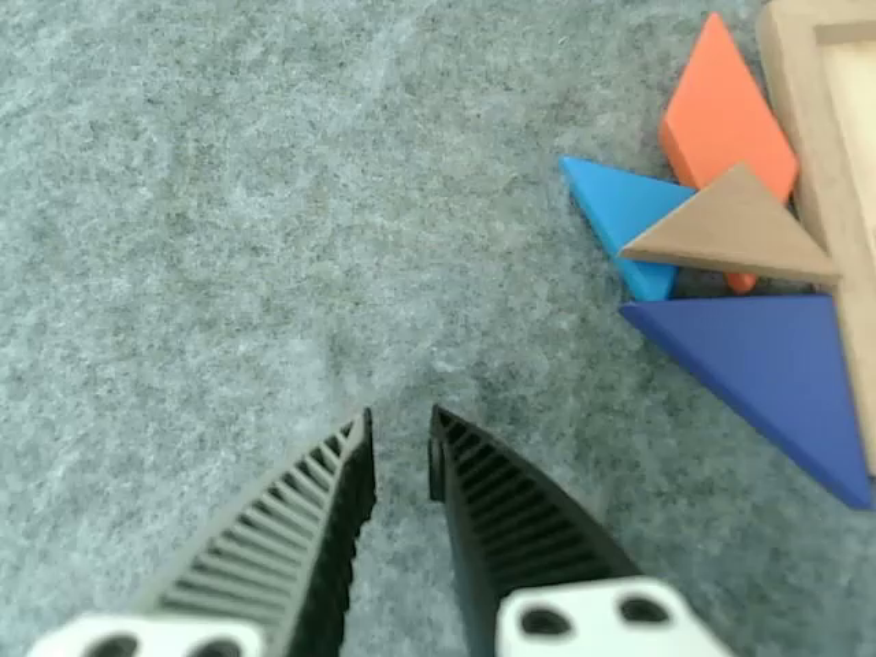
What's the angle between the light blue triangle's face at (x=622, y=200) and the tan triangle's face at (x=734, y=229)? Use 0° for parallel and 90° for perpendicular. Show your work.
Normal (right, down, forward): x=-0.01, y=-0.27, z=-0.96
Other normal: x=-0.04, y=-0.28, z=-0.96
Result: 2°

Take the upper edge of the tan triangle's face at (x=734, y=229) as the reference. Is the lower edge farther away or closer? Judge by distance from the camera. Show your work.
Normal (right, down, forward): x=-0.04, y=-0.28, z=-0.96
Result: closer

